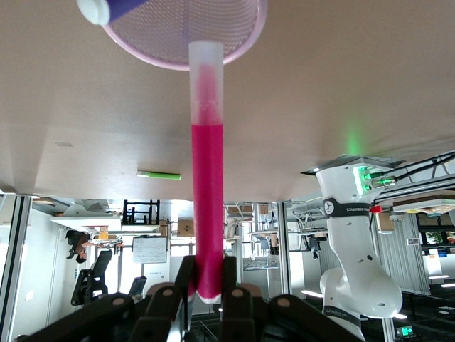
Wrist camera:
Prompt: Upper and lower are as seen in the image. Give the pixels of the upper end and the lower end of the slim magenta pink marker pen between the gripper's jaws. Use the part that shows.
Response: (205,41) and (209,304)

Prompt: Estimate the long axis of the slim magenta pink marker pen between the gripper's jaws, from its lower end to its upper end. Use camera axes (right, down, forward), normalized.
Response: x=0.00, y=-0.97, z=-0.26

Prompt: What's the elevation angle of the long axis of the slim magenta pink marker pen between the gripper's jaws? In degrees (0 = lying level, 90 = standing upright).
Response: 60°

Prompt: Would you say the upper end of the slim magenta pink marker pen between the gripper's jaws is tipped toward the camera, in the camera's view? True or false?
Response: True

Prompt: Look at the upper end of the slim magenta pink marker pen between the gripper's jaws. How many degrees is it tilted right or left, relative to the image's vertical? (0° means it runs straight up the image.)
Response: Left by 1°

